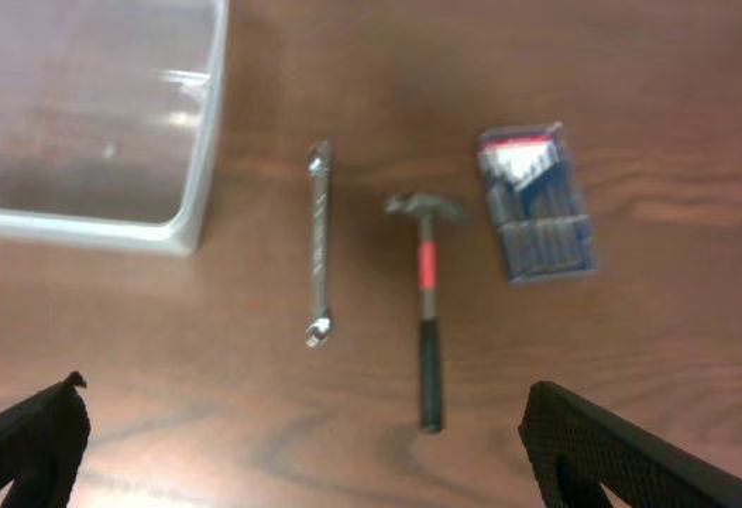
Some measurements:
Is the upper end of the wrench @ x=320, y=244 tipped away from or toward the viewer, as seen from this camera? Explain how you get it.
Ends: upper x=320, y=141; lower x=319, y=346
Axis, lower to upper (right, down, forward): (-0.02, -0.97, 0.25)
Result: away from the viewer
